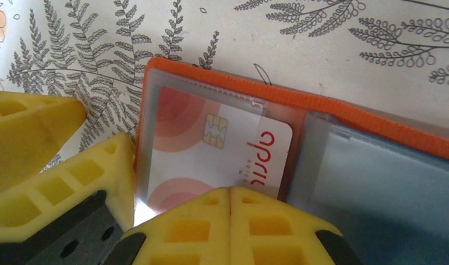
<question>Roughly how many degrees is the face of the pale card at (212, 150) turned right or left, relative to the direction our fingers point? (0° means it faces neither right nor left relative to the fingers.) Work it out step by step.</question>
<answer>Normal (right, down, forward): x=-0.46, y=0.25, z=-0.85
Fingers: x=0.00, y=-0.54, z=0.84
Result: Left by 28 degrees</answer>
